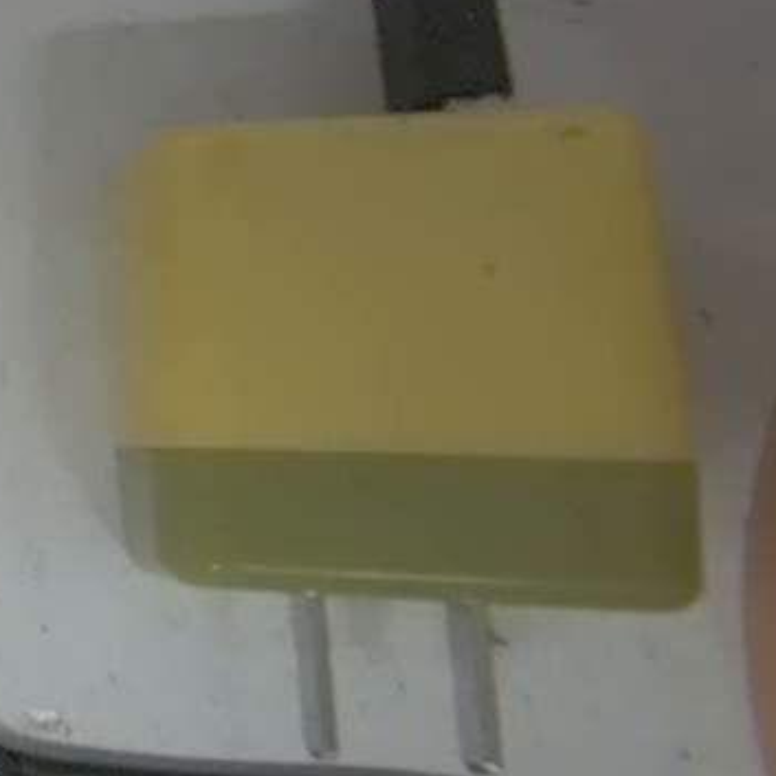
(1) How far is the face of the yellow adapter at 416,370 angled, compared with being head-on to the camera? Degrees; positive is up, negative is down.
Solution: 5
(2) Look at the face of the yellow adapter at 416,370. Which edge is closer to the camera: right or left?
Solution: The left edge.
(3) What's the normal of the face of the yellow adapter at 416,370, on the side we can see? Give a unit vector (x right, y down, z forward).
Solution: (0.25, -0.08, -0.97)
